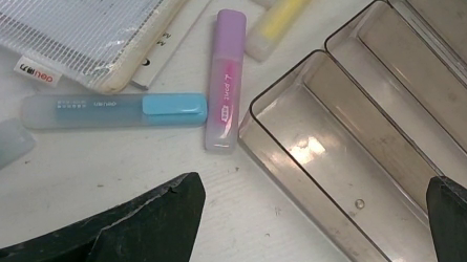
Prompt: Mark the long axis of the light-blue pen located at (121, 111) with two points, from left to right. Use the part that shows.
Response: (20, 114) and (207, 108)

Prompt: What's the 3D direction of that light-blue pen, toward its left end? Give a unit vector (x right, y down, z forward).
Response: [-1.00, 0.05, -0.03]

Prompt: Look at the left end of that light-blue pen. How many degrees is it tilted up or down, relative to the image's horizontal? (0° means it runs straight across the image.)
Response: 2 degrees down.

